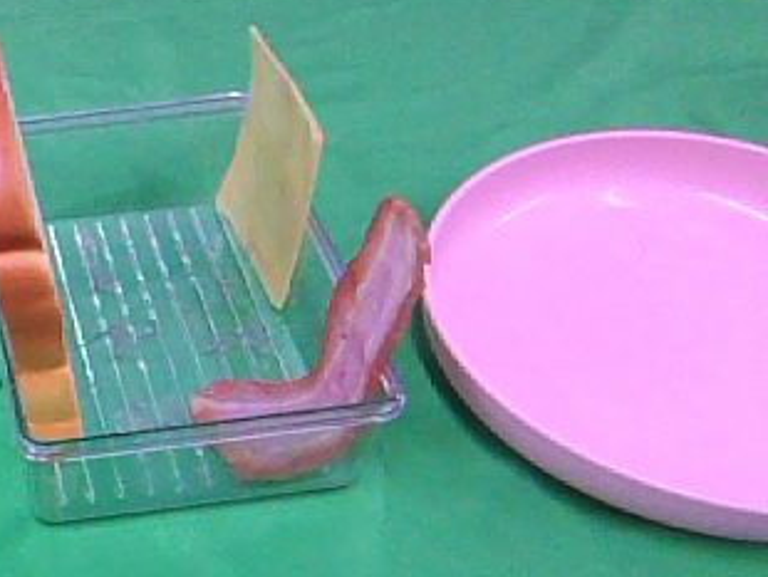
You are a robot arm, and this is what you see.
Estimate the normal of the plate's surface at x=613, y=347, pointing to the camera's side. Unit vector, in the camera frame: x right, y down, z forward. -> (0.20, -0.72, -0.66)
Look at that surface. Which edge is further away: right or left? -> right
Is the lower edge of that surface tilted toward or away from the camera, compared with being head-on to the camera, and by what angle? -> toward by 47 degrees
